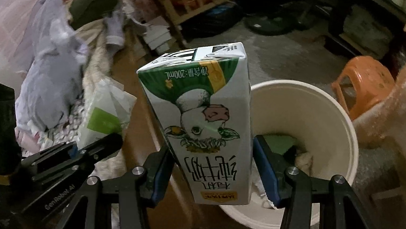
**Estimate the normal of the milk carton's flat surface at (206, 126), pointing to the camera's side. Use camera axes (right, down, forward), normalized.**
(-0.14, 0.52, -0.84)

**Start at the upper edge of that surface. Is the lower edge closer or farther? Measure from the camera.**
farther

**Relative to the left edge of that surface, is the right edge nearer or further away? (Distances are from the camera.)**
nearer

